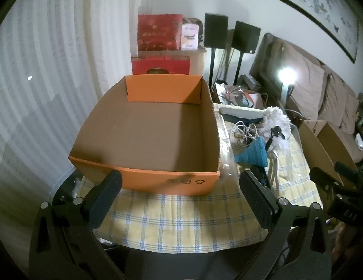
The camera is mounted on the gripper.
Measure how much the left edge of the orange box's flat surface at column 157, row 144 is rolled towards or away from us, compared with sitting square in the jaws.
towards us by 1°
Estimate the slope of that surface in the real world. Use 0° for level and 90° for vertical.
2°
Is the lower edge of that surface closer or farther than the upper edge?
closer
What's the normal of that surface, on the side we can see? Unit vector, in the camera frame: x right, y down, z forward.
(0.04, -0.65, -0.76)
